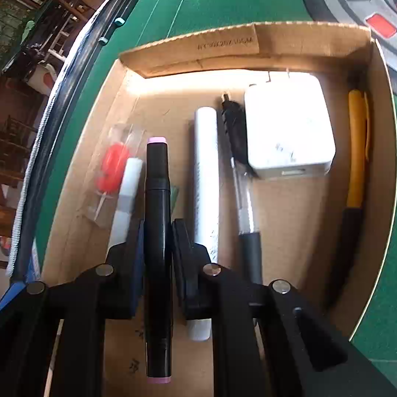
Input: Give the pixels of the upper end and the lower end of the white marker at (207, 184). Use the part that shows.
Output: (204, 106) and (206, 262)
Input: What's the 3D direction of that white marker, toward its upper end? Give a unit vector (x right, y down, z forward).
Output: x=0.00, y=-0.98, z=0.18
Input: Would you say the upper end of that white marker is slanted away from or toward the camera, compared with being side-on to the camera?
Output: away
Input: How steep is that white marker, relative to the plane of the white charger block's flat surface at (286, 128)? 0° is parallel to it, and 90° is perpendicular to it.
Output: 0 deg
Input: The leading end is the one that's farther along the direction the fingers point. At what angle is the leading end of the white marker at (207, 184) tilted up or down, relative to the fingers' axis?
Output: 57 deg up
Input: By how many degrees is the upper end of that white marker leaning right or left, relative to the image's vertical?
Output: 1 deg left
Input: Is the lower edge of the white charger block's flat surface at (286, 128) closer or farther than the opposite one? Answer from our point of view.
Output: closer
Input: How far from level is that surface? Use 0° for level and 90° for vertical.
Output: 1 deg
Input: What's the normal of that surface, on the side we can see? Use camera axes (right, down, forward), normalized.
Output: x=-0.46, y=-0.16, z=-0.87
